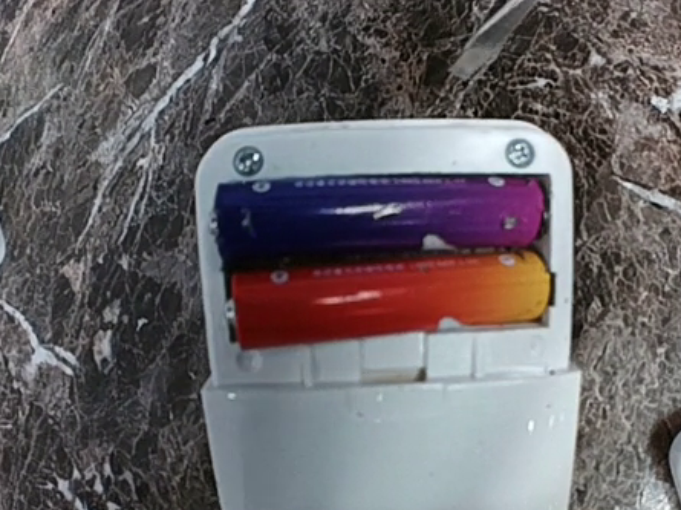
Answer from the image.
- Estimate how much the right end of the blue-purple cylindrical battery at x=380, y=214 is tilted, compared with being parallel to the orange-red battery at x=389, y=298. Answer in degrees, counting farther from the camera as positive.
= -1
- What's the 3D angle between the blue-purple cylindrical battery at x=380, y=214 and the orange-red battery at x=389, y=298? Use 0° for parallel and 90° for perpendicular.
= 3°
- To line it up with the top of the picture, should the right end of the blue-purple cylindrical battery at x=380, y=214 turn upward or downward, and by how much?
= turn it down by 2°
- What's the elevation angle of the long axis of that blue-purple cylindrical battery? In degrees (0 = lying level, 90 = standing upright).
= 18°
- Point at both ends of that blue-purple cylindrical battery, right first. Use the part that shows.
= x=545, y=212 and x=215, y=222
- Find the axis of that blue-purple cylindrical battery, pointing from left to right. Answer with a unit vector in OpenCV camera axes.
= [1.00, -0.04, 0.00]
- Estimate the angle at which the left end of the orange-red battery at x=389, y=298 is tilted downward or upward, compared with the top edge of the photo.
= down by 6°
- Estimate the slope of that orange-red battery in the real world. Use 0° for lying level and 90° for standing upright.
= 19°
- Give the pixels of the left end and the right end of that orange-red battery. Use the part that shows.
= x=228, y=315 and x=550, y=283
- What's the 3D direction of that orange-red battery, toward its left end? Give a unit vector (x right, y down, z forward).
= [-1.00, 0.10, -0.02]
